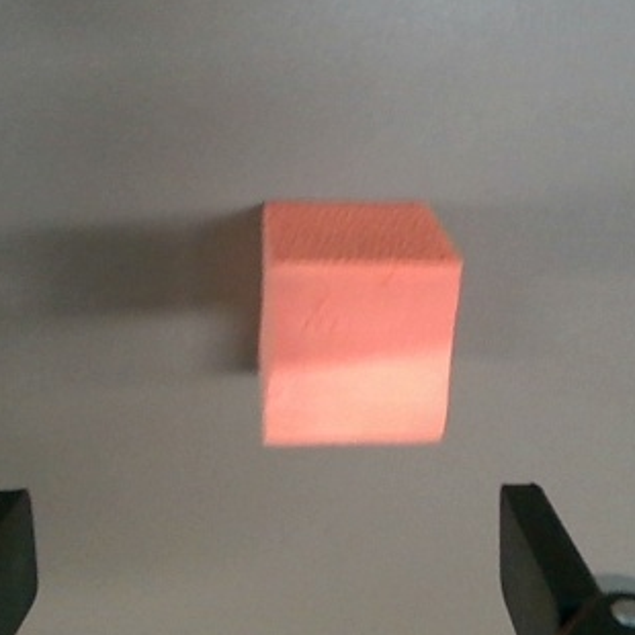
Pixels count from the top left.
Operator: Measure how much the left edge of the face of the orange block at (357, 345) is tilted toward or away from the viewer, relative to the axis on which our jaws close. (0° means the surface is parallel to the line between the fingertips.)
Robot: 4 degrees toward the viewer
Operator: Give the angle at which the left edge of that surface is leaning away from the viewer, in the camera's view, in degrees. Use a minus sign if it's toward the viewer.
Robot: -8
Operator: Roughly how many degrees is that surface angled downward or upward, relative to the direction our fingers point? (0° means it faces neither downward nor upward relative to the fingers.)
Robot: 9 degrees downward
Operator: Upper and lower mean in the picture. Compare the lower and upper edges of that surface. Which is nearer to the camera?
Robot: the upper edge
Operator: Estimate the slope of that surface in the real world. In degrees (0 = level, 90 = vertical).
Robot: 3 degrees
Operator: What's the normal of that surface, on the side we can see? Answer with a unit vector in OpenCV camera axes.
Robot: [0.08, 0.39, -0.92]
